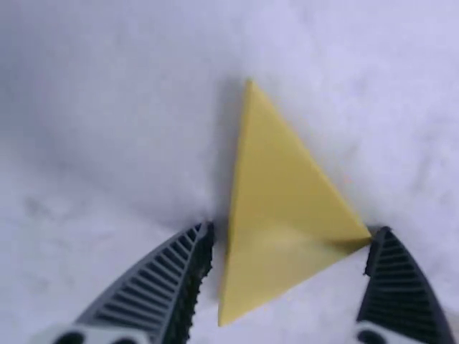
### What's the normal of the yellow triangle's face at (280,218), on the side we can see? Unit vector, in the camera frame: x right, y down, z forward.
[-0.05, 0.45, -0.89]

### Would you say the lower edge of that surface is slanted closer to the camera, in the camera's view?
no

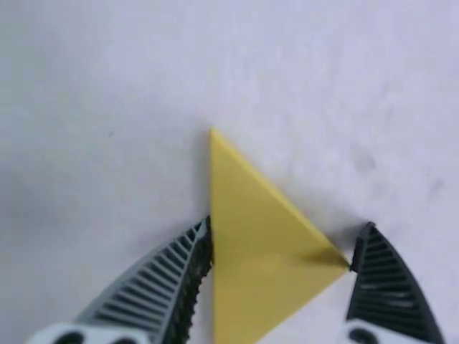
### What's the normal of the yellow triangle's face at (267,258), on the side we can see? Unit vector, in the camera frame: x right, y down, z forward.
[-0.12, 0.30, -0.95]

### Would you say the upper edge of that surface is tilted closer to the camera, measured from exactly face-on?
yes

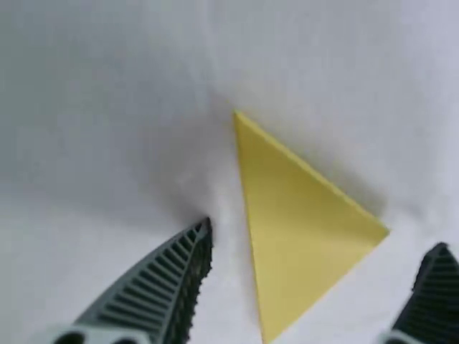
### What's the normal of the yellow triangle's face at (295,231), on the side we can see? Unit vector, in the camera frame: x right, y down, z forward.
[0.01, 0.37, -0.93]

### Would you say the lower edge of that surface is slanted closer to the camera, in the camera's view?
no

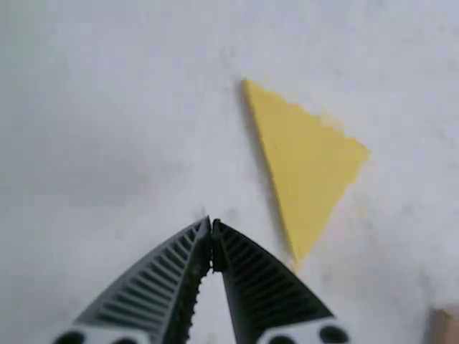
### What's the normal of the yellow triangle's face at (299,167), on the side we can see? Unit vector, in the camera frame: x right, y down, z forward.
[-0.03, 0.20, -0.98]

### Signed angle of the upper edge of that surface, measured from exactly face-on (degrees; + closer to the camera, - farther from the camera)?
11

